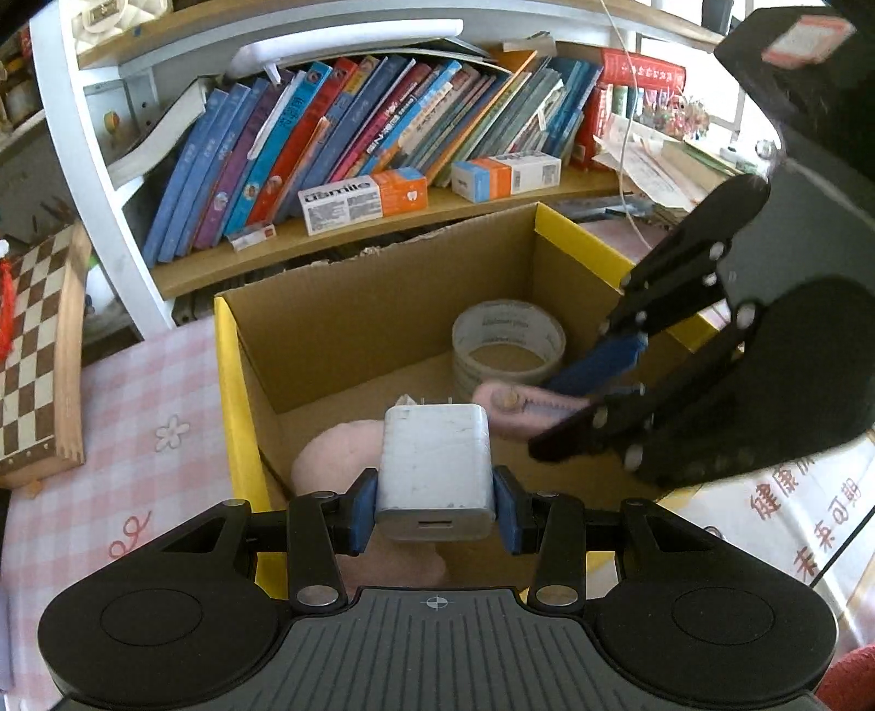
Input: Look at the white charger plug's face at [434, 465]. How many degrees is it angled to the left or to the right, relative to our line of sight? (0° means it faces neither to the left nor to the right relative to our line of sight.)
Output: 5 degrees to the left.
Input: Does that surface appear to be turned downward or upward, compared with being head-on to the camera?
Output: Upward.
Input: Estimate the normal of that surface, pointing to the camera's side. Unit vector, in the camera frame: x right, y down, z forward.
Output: (-0.07, -0.74, -0.67)
